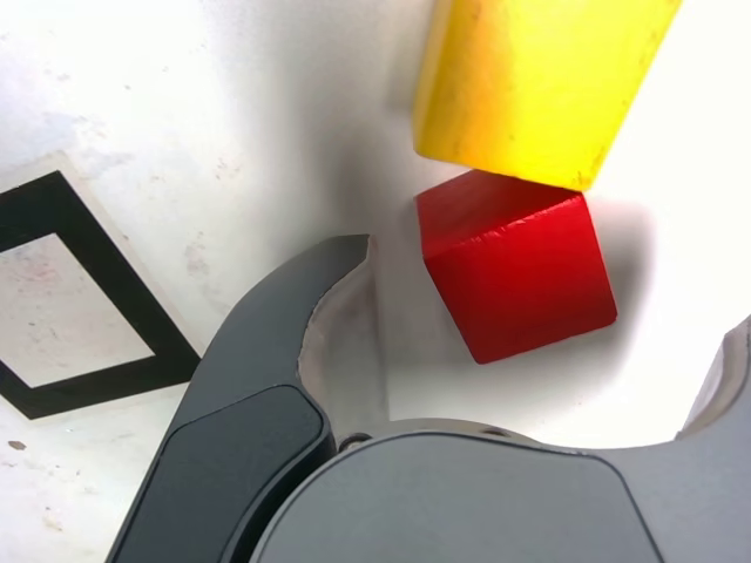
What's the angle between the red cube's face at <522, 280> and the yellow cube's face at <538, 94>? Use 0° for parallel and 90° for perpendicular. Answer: 1°
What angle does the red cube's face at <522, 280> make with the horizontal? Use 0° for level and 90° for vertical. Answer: 2°
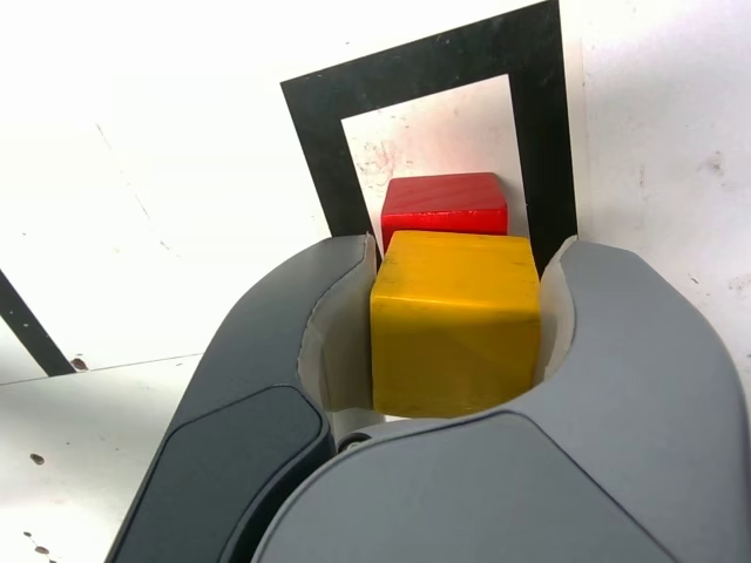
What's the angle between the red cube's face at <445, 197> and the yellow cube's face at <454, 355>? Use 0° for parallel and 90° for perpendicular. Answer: 83°
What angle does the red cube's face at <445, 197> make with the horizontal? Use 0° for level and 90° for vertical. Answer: 89°
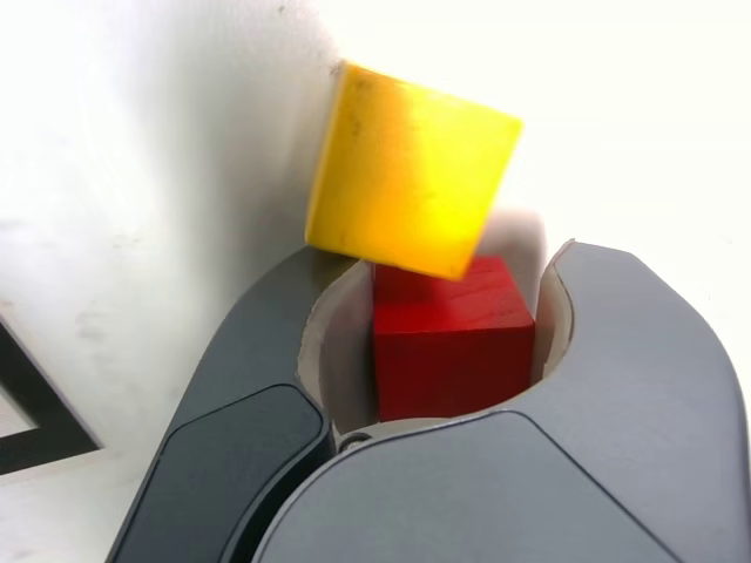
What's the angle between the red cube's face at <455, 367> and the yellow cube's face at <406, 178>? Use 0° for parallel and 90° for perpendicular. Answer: 6°
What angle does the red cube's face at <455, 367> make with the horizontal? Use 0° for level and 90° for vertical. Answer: 7°
